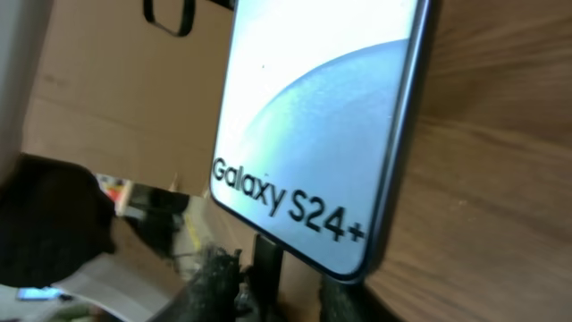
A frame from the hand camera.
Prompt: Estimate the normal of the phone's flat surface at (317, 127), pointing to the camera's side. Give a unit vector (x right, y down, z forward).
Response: (-0.70, -0.07, -0.71)

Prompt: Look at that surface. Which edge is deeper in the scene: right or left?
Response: the left edge

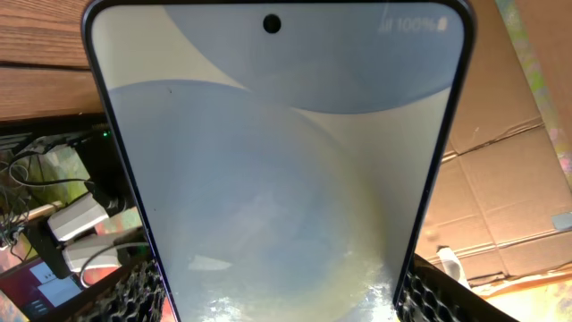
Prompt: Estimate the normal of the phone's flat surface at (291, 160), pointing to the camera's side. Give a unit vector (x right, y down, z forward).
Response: (-0.03, 0.46, -0.89)

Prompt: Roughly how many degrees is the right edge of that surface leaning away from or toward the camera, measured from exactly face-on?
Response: toward the camera by 1°

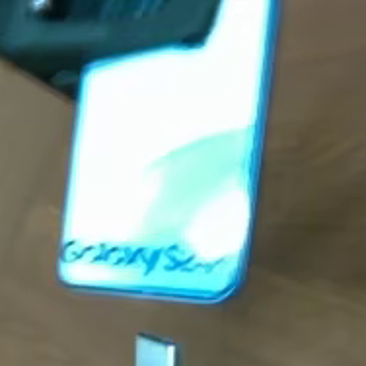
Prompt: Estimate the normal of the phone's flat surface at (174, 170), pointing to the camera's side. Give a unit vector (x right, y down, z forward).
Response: (-0.51, -0.27, -0.82)

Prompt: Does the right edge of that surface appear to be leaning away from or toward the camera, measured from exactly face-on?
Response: toward the camera

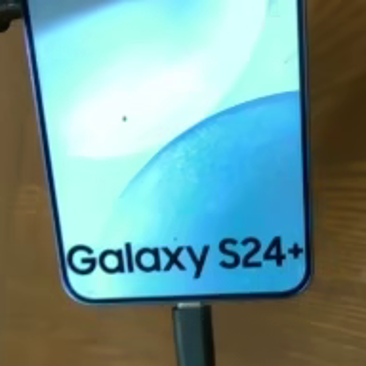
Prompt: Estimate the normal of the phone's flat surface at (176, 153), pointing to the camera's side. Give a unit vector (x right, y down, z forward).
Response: (-0.16, 0.04, -0.99)

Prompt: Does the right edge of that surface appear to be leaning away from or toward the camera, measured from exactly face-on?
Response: toward the camera

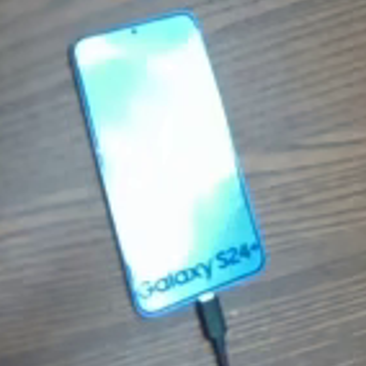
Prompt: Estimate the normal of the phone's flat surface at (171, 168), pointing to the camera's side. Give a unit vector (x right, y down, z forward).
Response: (0.16, -0.07, -0.98)

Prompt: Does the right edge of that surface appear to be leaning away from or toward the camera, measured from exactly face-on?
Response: away from the camera

